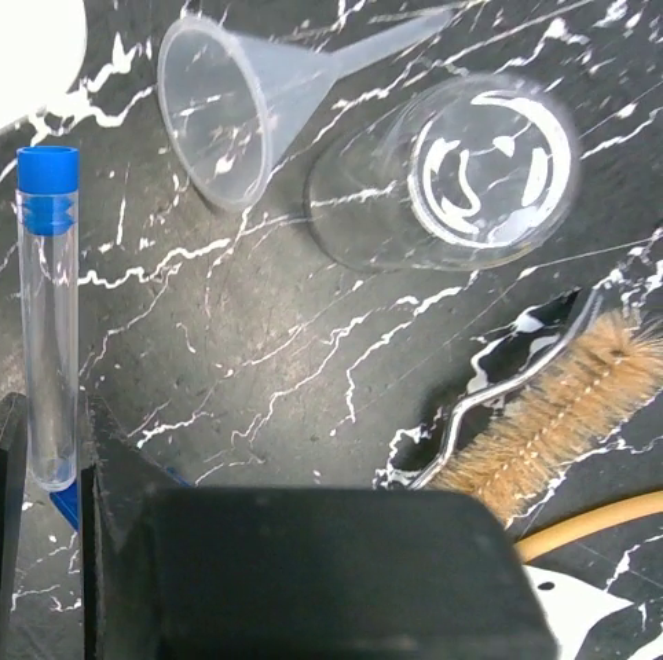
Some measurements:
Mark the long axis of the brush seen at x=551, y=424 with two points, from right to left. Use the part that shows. x=653, y=328 and x=462, y=509
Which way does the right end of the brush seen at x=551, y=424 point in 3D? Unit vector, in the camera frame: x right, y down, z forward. [0.61, -0.79, -0.06]
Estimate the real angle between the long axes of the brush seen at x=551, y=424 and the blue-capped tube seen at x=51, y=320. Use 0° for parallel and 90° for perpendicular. 34 deg
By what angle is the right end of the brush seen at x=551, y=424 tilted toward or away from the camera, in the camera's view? 0 deg
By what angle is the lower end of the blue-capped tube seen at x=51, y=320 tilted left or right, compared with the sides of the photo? 2 deg right
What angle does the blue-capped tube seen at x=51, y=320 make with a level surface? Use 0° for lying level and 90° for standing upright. 21 deg
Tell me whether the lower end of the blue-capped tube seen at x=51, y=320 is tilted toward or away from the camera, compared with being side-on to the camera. away
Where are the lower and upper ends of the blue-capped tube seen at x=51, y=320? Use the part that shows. x=57, y=491 and x=45, y=147
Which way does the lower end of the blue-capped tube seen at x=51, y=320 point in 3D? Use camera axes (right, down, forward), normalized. [-0.18, 0.88, 0.43]
